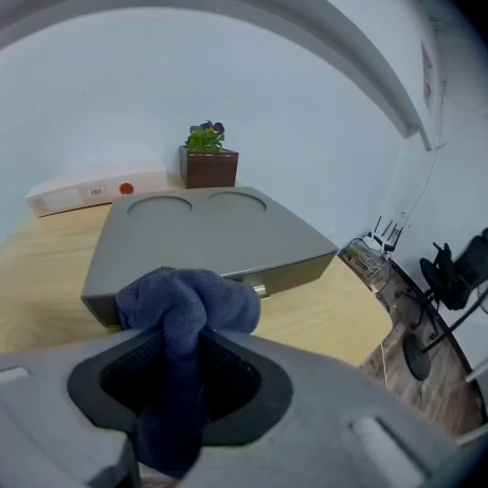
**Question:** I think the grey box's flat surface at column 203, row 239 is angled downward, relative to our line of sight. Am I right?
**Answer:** no

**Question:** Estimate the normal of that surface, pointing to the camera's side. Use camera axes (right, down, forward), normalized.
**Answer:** x=0.22, y=-0.79, z=-0.57

